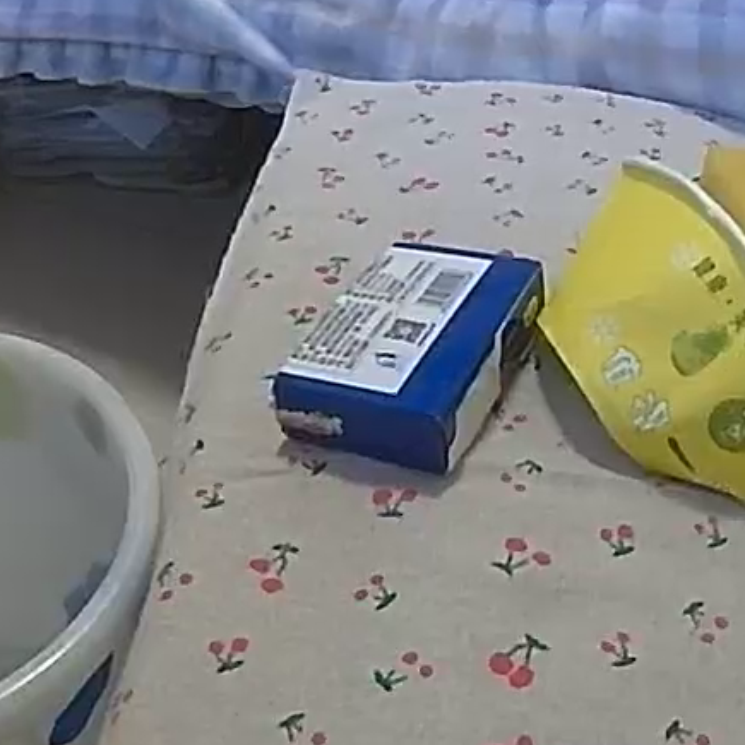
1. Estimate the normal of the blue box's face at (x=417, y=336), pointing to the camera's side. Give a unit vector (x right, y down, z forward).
[-0.10, -0.79, -0.60]
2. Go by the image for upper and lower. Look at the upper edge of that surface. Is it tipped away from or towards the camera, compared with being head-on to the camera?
away from the camera
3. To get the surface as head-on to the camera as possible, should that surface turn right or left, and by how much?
turn it 7 deg right
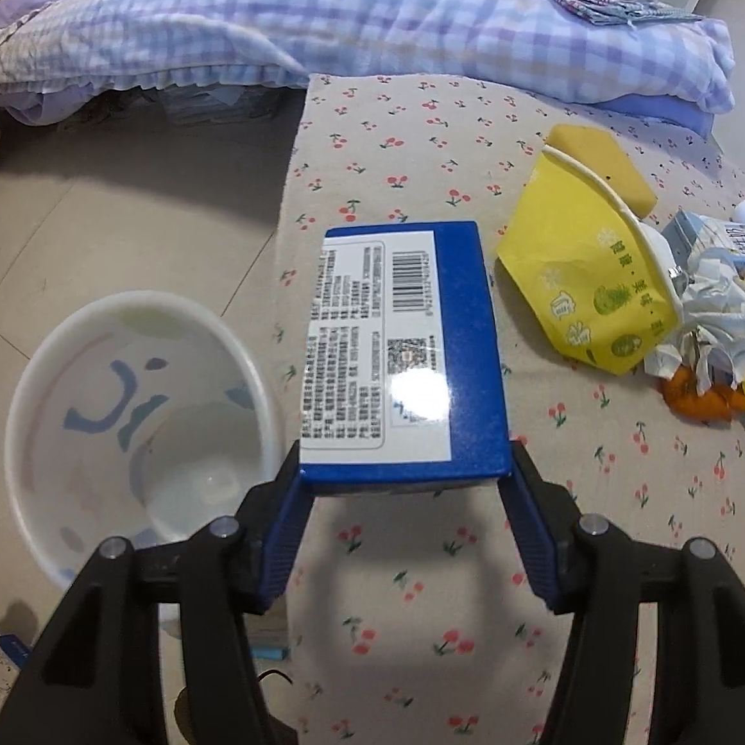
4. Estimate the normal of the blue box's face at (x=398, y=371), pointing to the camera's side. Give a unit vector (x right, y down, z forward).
[-0.10, -0.40, -0.91]
